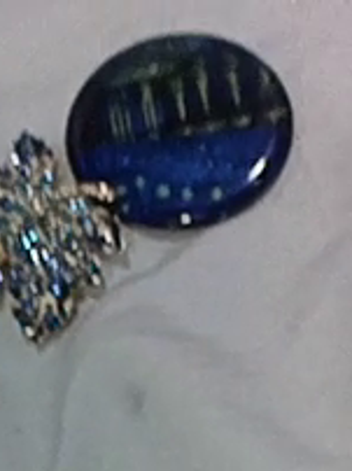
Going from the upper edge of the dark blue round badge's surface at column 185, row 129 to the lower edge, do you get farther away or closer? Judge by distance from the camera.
Closer.
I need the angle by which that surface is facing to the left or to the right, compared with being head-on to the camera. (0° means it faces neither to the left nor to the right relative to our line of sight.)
Left by 10 deg.
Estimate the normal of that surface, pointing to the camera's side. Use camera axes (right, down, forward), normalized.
(-0.16, -0.39, -0.91)
